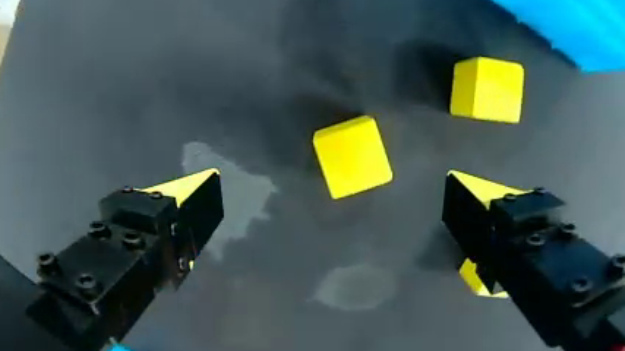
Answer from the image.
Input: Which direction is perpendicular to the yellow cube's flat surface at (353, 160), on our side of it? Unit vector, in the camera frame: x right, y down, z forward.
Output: x=-0.03, y=0.25, z=-0.97
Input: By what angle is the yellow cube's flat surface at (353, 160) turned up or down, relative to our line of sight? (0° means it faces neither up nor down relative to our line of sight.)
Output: Down by 11°.
